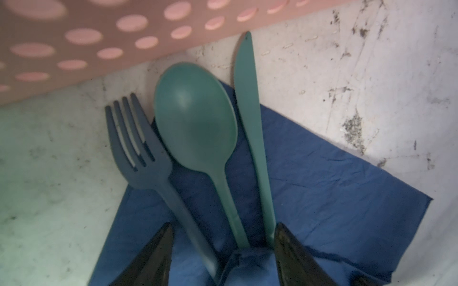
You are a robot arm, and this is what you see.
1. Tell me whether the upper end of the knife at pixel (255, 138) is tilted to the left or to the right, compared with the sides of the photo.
Left
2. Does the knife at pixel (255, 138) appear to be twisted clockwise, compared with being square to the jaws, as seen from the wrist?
No
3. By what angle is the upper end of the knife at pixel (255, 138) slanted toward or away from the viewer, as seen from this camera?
10° toward
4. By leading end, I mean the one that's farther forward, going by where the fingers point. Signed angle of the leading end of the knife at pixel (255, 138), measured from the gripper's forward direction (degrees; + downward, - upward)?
-69
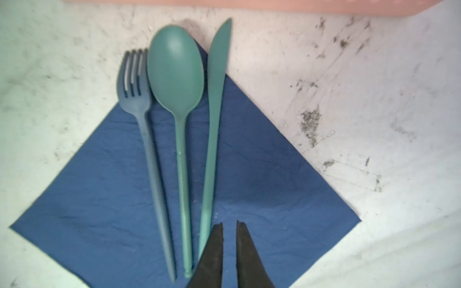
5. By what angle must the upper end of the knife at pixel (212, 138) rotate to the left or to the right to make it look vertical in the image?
Turn it 4° left
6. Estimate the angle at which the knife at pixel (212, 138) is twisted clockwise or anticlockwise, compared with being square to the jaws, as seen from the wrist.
5° clockwise
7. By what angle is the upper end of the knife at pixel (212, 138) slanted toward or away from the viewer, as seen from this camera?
6° toward
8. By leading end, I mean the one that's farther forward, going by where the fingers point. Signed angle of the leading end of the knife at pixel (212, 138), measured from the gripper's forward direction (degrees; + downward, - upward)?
-68
